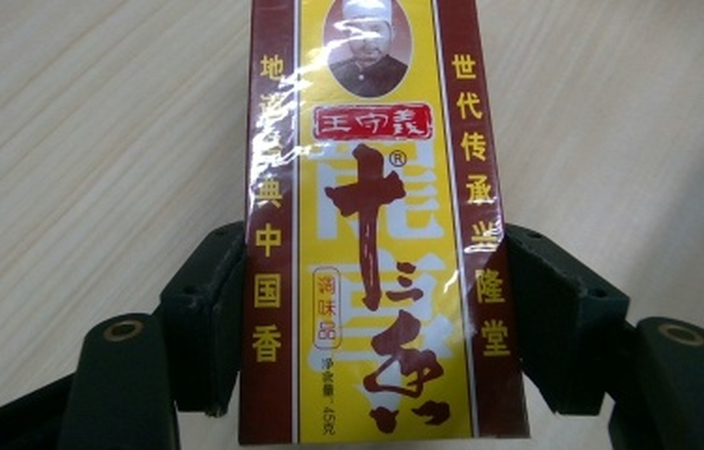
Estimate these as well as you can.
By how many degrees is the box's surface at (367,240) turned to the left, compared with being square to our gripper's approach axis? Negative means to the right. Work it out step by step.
Normal (right, down, forward): [0.04, -0.25, -0.97]
Fingers: [-0.03, -0.30, 0.95]
Result: 0
